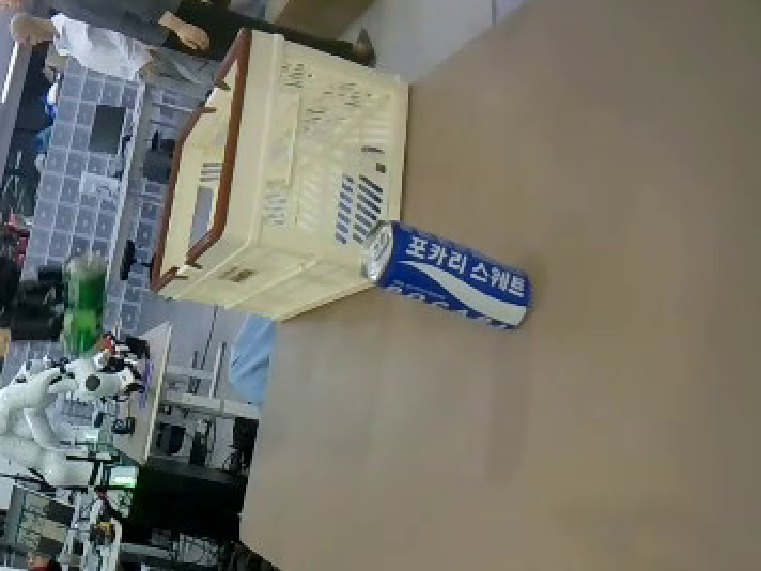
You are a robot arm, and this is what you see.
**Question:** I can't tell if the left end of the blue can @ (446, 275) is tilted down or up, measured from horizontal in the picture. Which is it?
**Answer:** up

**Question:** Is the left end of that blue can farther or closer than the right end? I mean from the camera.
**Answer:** closer

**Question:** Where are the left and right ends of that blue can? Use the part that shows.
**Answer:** (363, 247) and (529, 306)

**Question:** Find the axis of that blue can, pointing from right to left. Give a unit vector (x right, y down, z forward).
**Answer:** (-0.89, -0.27, -0.36)

